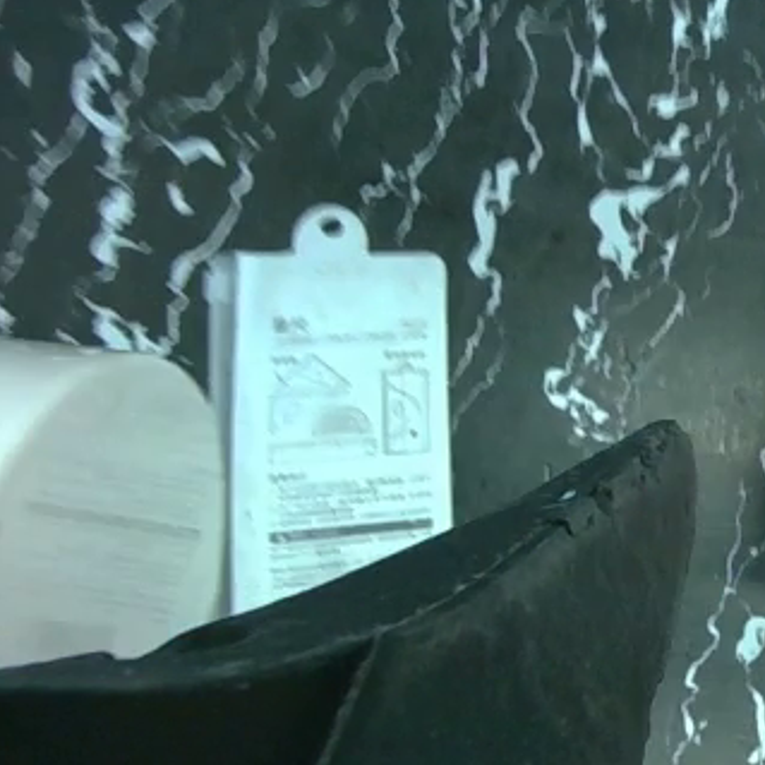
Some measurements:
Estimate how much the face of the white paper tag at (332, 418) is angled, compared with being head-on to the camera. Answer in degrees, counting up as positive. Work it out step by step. Normal (right, down, forward): (-0.12, -0.15, -0.98)
Result: 7
